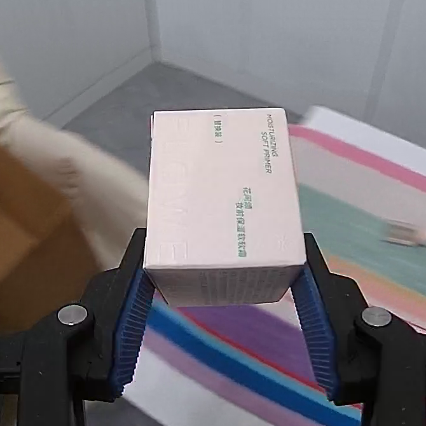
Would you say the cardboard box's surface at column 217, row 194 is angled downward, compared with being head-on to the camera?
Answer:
No
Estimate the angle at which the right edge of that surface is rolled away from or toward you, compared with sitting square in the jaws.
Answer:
1 degree toward me
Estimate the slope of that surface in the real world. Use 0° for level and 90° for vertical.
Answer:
13 degrees
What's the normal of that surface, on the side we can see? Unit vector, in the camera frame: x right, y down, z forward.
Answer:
x=-0.03, y=-0.38, z=-0.93
